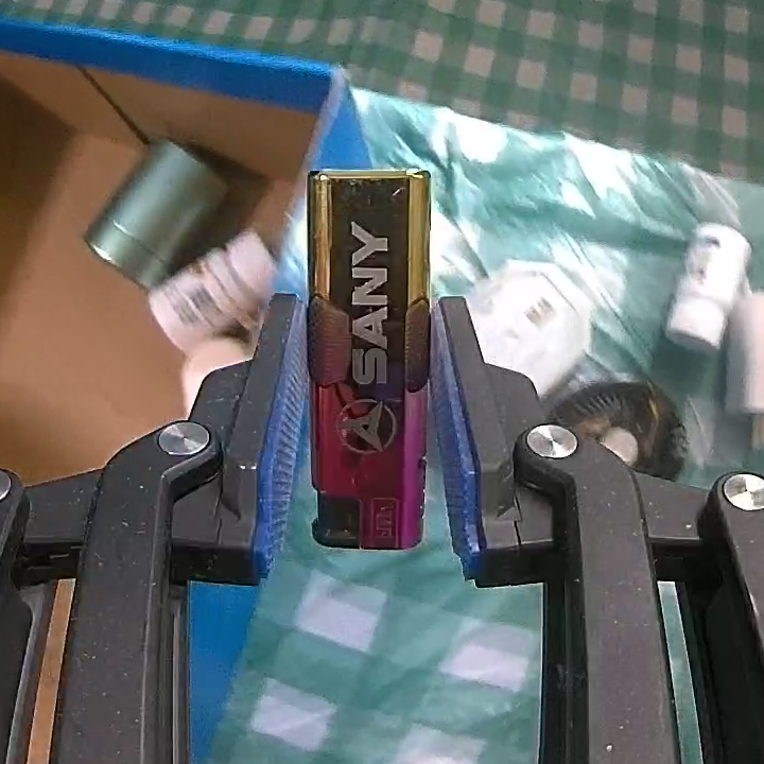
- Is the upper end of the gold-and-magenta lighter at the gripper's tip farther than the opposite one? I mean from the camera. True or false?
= false
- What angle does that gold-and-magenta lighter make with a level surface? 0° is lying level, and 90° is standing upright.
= 24°
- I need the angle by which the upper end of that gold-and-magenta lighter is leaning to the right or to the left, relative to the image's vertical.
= right by 2°
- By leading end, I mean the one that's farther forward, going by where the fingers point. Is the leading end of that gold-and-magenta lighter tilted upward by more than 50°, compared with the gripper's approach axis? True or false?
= true
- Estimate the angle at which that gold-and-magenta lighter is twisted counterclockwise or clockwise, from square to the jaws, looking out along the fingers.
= CW by 2°
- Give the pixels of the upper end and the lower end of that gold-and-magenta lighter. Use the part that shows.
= <378, 169> and <363, 548>
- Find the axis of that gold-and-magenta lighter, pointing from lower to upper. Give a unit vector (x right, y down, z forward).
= (0.04, -0.95, -0.32)
